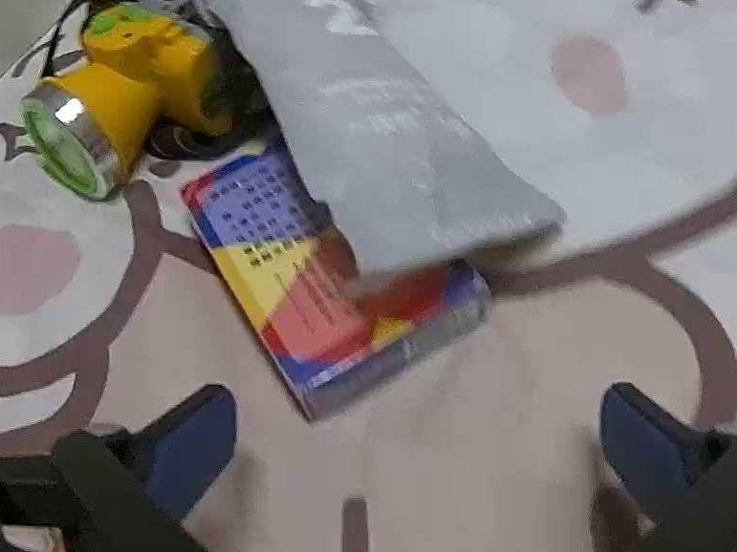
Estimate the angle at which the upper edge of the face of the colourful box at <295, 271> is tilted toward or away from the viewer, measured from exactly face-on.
36 deg away from the viewer
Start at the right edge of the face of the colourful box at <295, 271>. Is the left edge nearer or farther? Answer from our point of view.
farther
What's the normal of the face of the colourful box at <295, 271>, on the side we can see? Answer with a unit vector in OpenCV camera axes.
[-0.15, -0.56, -0.81]
